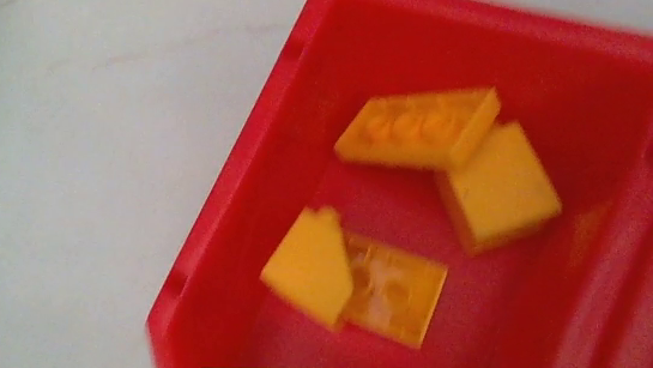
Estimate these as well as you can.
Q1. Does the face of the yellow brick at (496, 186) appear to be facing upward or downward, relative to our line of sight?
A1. Up.

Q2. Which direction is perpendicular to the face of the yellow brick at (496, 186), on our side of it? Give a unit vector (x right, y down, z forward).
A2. x=-0.14, y=-0.32, z=-0.94

